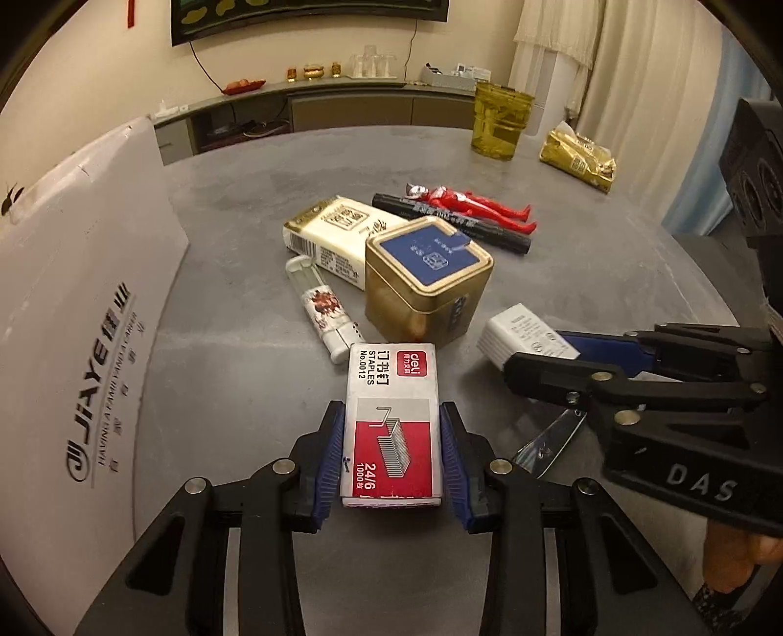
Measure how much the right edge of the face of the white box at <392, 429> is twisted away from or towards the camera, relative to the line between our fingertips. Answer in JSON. {"direction": "away", "degrees": 1}
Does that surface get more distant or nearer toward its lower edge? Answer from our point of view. nearer
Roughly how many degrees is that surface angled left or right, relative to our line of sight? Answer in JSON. {"direction": "right", "degrees": 2}
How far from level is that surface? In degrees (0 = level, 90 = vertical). 3 degrees
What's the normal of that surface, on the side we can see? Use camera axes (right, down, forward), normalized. [0.03, -0.62, -0.79]
